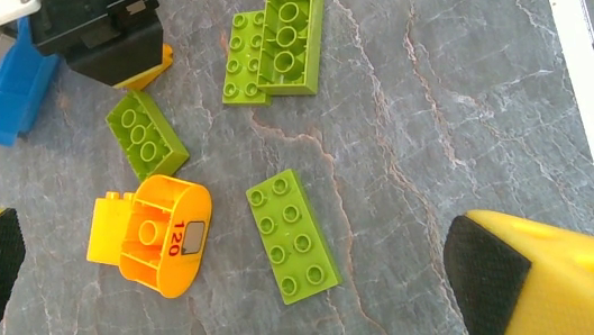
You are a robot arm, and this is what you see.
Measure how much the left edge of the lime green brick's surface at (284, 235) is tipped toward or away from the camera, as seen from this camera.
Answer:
away by 24°
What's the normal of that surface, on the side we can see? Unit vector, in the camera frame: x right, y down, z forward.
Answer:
(-0.38, -0.13, -0.92)
